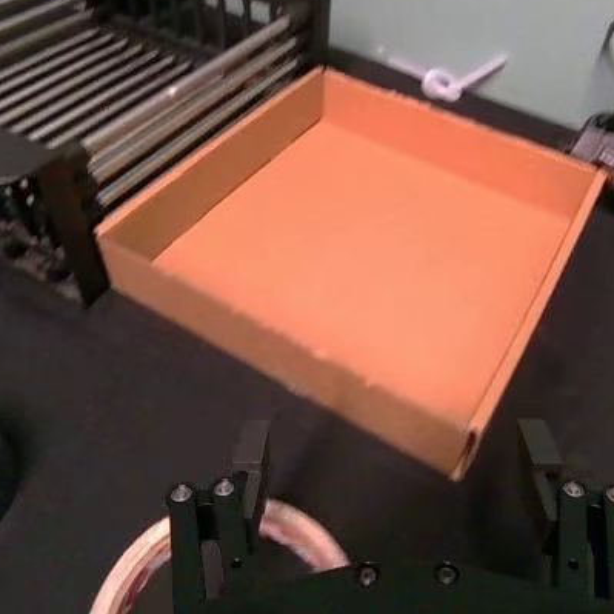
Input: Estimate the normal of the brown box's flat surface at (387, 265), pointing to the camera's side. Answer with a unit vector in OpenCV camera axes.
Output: x=-0.01, y=-0.65, z=-0.76
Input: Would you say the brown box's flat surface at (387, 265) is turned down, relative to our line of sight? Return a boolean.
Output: False
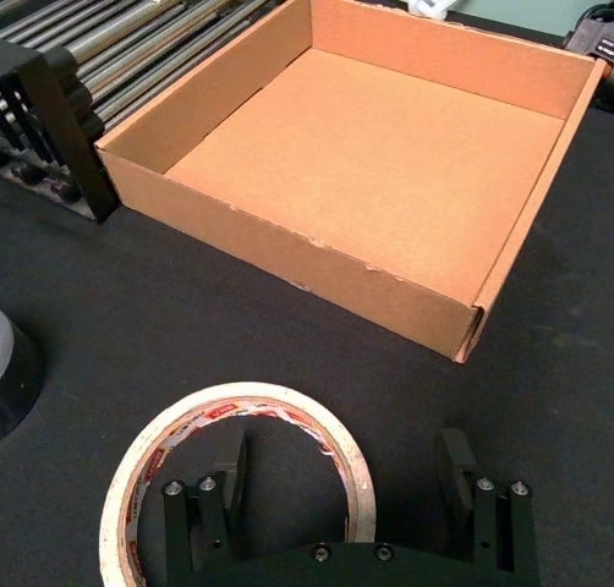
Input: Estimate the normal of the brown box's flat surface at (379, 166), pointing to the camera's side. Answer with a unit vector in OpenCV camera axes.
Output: x=-0.06, y=-0.59, z=-0.81
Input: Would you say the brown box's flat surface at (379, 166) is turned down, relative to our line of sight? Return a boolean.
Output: False
